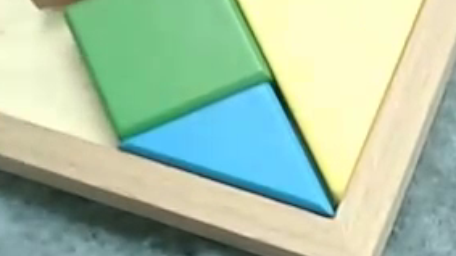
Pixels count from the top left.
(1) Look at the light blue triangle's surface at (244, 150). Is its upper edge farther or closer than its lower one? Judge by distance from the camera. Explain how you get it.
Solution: Normal (right, down, forward): (-0.22, -0.52, -0.83)
Result: Farther.
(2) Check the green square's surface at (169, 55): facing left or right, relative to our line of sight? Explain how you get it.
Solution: Normal (right, down, forward): (-0.22, -0.50, -0.84)
Result: Left.
